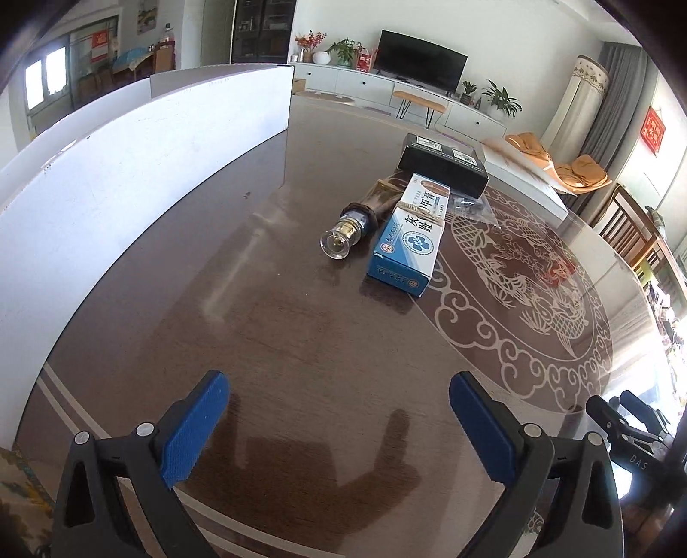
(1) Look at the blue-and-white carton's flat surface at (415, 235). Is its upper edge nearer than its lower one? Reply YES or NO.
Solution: NO
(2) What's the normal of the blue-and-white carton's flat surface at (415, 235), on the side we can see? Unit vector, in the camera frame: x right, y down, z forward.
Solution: [0.15, -0.62, -0.77]
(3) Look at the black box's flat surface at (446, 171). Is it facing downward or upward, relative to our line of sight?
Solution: Down
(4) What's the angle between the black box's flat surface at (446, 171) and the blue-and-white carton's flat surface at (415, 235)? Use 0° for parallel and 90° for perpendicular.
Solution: 81°
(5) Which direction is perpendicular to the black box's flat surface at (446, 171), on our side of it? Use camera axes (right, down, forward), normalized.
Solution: [-0.23, 0.62, -0.75]
